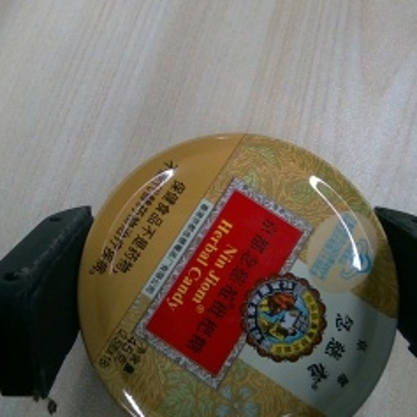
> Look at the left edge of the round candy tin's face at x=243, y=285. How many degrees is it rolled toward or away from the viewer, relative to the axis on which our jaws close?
2 deg toward the viewer
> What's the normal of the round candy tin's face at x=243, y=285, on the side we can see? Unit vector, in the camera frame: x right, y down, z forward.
(0.06, -0.18, -0.98)
